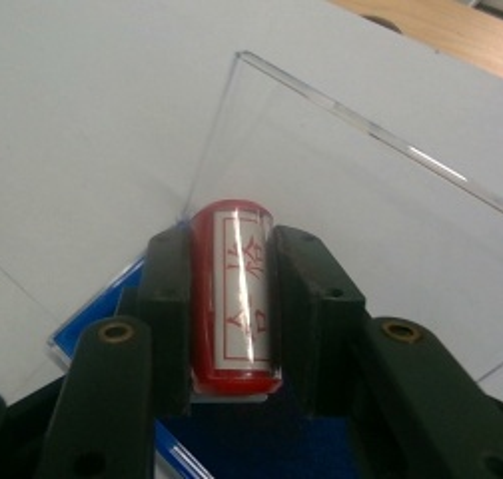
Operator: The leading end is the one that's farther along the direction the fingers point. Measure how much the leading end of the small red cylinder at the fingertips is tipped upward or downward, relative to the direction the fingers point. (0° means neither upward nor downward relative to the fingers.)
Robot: Up by 49 degrees
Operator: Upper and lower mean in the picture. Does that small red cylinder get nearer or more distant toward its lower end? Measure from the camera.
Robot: Nearer
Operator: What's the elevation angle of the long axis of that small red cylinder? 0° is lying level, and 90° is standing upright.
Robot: 6 degrees
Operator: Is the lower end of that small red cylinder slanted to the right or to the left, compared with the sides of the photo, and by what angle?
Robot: Right by 1 degree
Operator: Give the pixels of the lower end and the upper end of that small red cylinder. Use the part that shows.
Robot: (231, 395) and (227, 200)
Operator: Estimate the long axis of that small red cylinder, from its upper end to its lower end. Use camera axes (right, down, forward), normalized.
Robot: (0.04, 0.92, -0.40)
